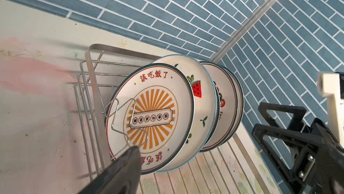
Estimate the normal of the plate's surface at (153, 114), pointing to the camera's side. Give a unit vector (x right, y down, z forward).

x=-0.47, y=-0.20, z=-0.86

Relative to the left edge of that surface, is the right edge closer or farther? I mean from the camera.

closer

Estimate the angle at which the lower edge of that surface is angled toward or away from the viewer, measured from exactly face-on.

toward by 9 degrees

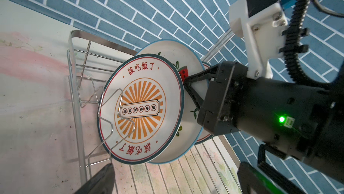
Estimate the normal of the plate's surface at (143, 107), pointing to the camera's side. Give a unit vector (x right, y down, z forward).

x=-0.41, y=-0.25, z=-0.88

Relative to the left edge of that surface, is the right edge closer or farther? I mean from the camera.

closer

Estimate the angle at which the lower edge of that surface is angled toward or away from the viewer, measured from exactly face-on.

toward by 13 degrees

